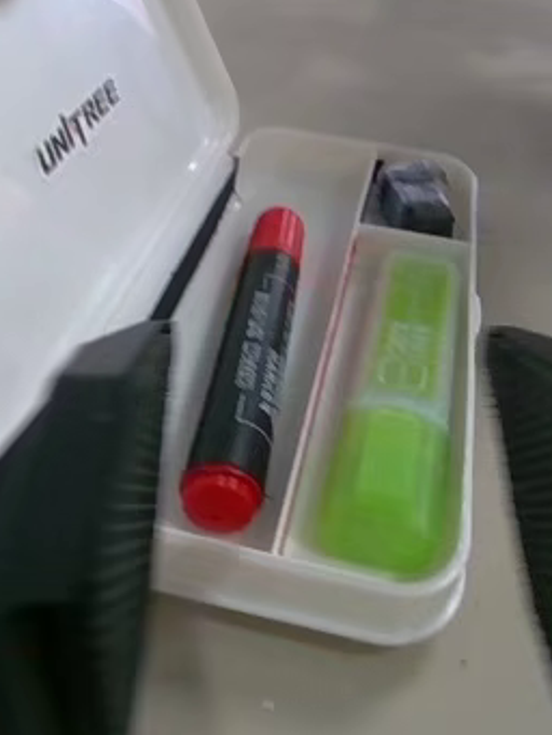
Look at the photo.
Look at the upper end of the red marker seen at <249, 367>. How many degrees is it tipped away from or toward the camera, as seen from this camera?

52 deg away

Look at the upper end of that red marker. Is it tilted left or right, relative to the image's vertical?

right

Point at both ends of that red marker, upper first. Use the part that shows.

<286, 208> and <212, 530>

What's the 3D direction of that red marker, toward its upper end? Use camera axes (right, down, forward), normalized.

[0.12, -0.63, 0.76]

